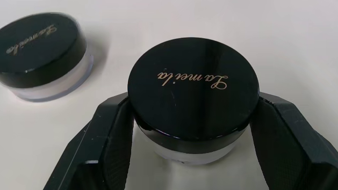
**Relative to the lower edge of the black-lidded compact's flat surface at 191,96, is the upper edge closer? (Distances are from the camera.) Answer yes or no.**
no

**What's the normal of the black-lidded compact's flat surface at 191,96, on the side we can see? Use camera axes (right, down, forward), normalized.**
[-0.03, -0.55, -0.83]

